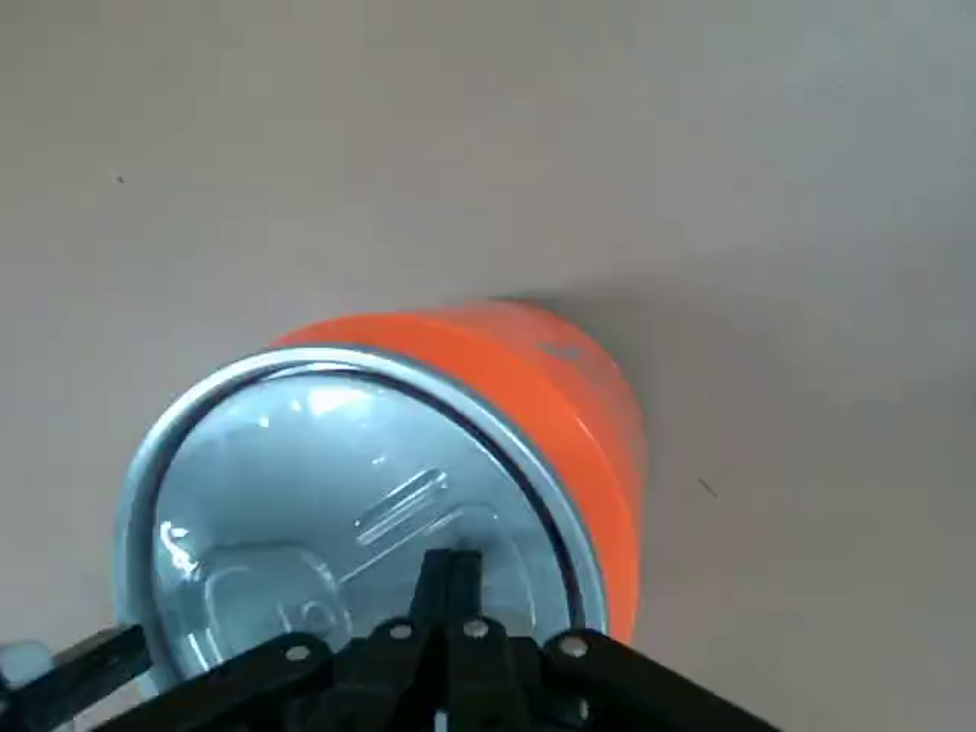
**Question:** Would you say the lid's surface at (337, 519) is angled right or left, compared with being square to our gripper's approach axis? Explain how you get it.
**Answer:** Normal (right, down, forward): (-0.22, 0.08, -0.97)
Fingers: (0.01, -0.11, 0.99)
Result: left

